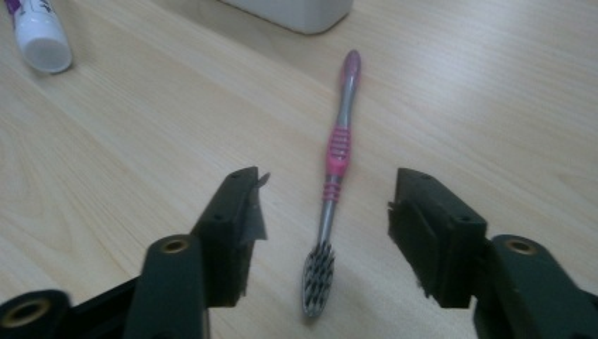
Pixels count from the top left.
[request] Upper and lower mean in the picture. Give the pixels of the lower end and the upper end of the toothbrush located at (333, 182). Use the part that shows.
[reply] (312, 317) and (354, 50)
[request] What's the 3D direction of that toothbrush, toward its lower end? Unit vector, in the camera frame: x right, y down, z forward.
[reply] x=-0.19, y=0.83, z=-0.52
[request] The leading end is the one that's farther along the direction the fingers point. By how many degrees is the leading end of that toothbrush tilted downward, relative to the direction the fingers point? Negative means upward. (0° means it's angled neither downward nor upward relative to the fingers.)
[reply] -40
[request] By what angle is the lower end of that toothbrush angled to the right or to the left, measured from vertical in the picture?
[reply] 9° to the left
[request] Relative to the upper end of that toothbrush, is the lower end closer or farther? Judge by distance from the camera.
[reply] closer
